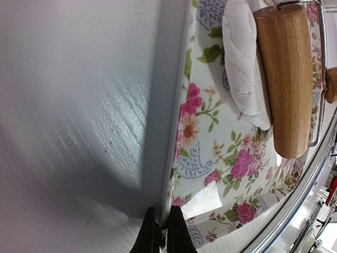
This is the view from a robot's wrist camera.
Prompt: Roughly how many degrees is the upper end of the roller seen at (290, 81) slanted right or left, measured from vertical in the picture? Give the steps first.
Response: Ends: upper (275, 5); lower (290, 158)
Result: left by 6 degrees

